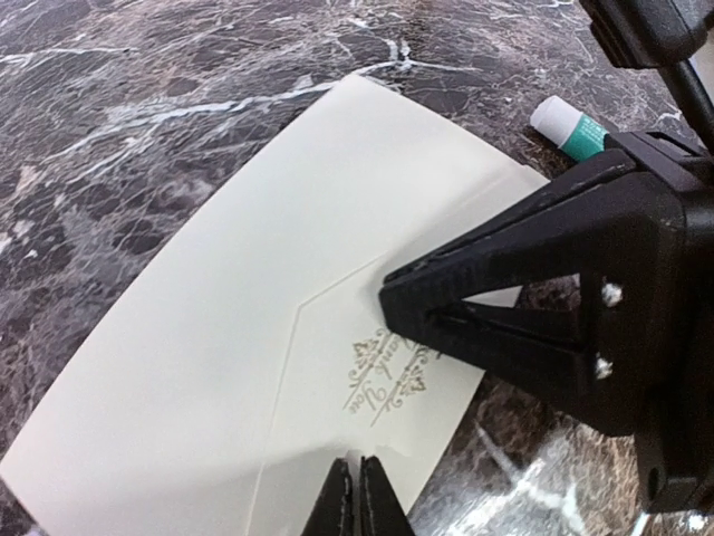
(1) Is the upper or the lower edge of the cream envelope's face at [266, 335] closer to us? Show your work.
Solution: Normal (right, down, forward): x=0.13, y=-0.45, z=-0.89
Result: Lower
